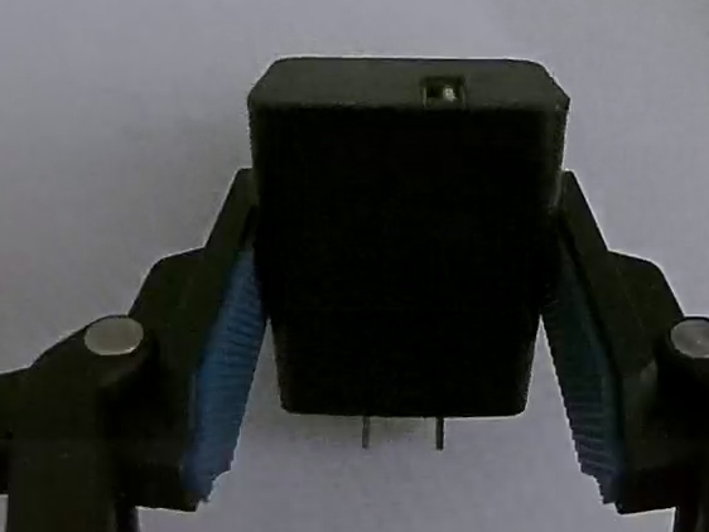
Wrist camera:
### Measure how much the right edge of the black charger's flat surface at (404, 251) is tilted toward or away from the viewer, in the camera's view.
toward by 2°

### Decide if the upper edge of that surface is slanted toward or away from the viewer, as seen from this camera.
toward

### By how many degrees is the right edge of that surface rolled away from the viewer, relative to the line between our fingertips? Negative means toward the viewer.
-3

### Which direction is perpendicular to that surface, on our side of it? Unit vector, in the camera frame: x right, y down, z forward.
[-0.10, 0.49, -0.87]

